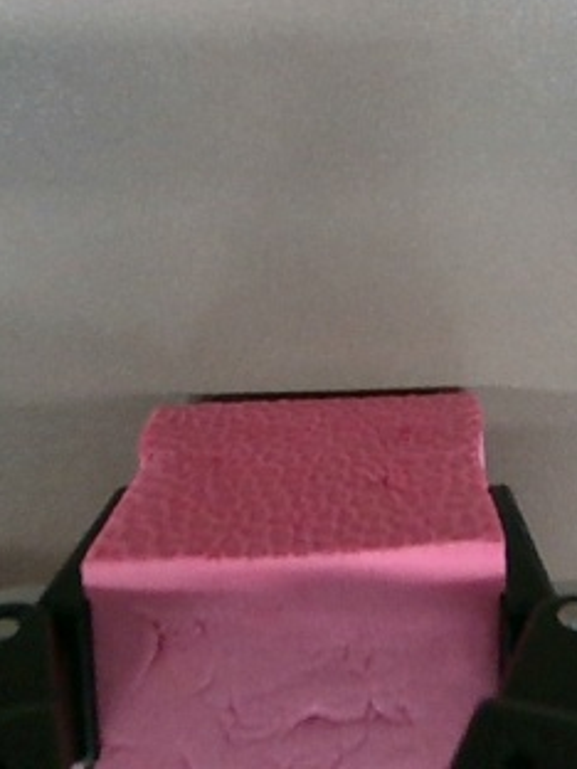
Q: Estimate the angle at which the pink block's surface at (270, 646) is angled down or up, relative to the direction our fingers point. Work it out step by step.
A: Normal (right, down, forward): (-0.05, 0.28, -0.96)
Fingers: (0.08, -0.32, 0.94)
Result: up by 2°
